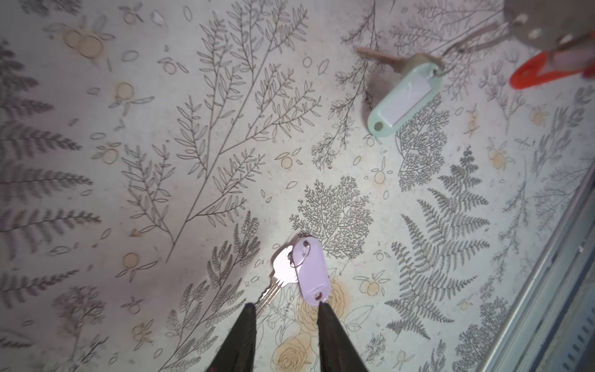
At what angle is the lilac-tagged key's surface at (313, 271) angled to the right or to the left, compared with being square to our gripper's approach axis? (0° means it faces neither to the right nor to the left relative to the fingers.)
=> 13 degrees to the right.
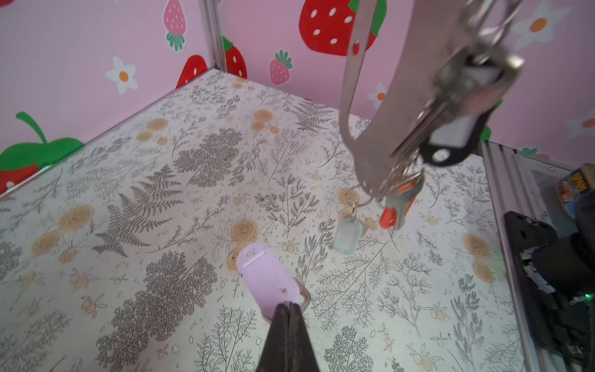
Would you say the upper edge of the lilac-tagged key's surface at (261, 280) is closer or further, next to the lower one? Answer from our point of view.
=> Further.
